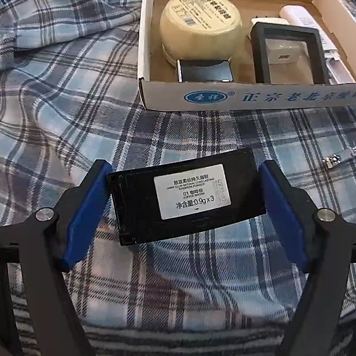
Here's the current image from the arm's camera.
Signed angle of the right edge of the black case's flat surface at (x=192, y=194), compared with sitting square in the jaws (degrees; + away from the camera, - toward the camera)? 3
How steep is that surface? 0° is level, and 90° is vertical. 16 degrees
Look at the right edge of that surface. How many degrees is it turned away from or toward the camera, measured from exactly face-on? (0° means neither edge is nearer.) 5 degrees away
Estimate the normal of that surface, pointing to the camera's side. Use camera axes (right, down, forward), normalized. x=0.04, y=-0.07, z=-1.00
